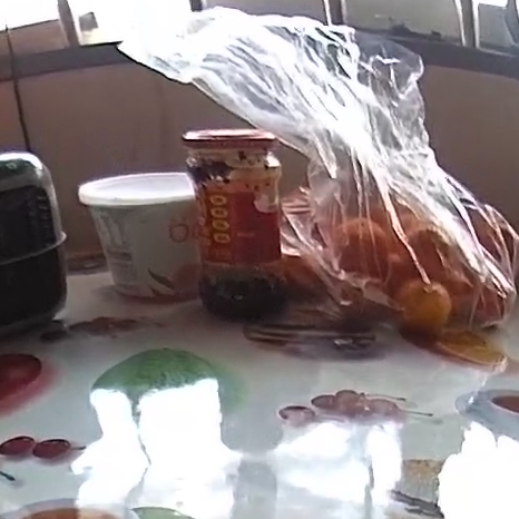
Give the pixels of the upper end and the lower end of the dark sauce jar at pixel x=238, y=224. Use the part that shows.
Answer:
x=225, y=127 and x=246, y=321
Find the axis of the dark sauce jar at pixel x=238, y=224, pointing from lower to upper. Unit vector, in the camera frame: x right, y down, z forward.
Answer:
[-0.04, -0.96, -0.28]
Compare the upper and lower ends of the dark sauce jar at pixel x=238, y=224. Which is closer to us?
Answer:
Upper
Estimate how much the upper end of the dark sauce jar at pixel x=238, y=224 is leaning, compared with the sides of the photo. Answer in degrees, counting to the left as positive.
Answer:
6
